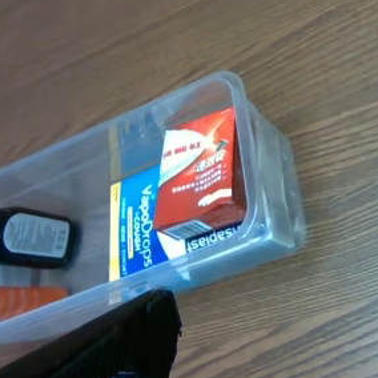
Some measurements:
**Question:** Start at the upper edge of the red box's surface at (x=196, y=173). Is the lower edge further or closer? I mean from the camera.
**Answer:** Closer

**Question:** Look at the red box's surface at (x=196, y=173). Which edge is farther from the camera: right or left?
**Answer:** Left

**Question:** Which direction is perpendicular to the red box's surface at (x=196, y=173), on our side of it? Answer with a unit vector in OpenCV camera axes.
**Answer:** [-0.67, -0.34, -0.66]

